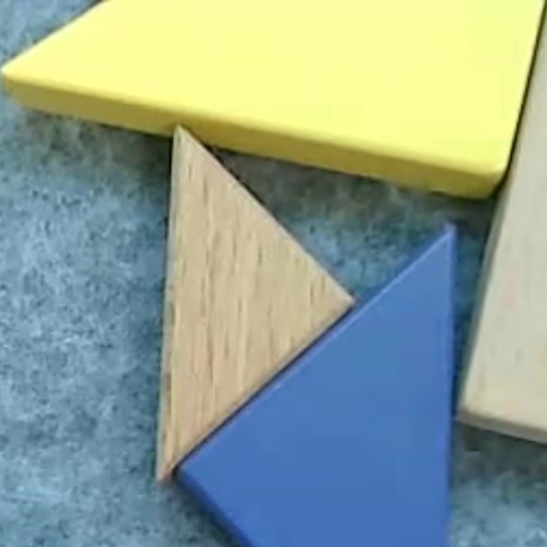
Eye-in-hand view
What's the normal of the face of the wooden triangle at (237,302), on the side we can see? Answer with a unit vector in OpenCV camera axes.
x=0.02, y=-0.33, z=-0.94
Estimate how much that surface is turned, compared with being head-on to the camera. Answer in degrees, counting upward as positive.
18
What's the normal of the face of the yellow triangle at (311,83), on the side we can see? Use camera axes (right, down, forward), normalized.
x=0.02, y=-0.32, z=-0.95
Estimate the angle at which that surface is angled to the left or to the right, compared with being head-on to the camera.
to the right by 3 degrees
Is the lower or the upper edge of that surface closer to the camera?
the lower edge
